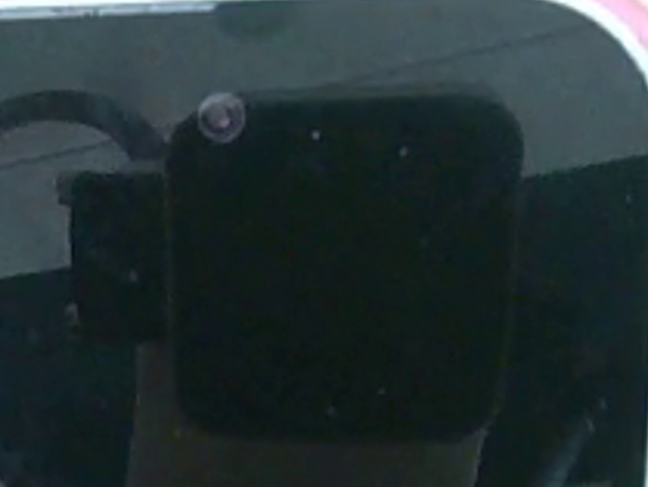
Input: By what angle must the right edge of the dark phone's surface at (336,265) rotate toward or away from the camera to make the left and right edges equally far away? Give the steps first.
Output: Normal (right, down, forward): (0.02, -0.01, -1.00)
Result: Turn it toward the camera by 2 degrees.
